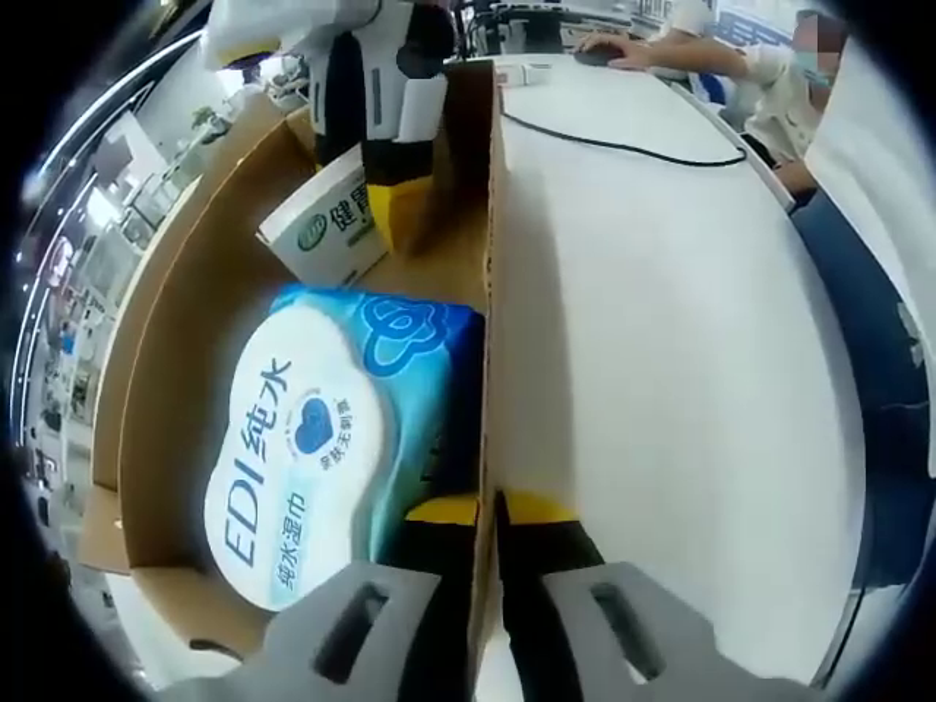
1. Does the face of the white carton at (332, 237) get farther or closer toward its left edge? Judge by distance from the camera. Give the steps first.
Normal (right, down, forward): x=0.70, y=0.55, z=-0.45
Result: closer
